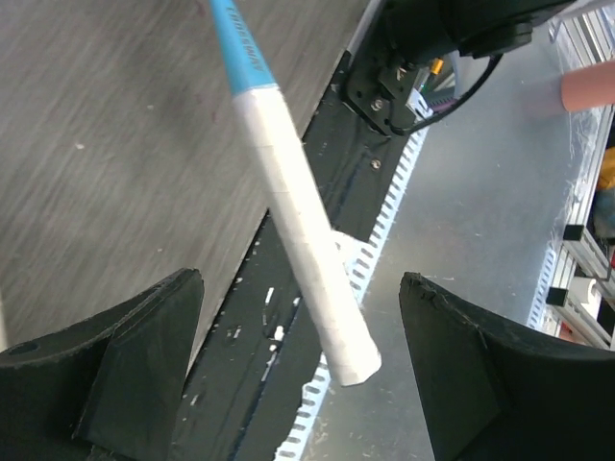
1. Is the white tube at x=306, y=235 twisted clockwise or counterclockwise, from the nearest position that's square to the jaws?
Counterclockwise
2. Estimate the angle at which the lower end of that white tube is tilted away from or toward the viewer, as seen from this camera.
Away from the viewer by 15°
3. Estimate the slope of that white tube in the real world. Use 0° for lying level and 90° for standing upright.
3°
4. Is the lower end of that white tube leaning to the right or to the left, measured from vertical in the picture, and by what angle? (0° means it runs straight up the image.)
To the right by 19°
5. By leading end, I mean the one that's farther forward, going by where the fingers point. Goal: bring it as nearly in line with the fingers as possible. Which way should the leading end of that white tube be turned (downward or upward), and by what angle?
Turn it downward by 52°
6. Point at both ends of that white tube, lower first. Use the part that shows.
x=359, y=383 and x=254, y=88
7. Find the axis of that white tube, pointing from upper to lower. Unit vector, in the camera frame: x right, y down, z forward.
(0.33, 0.92, 0.20)
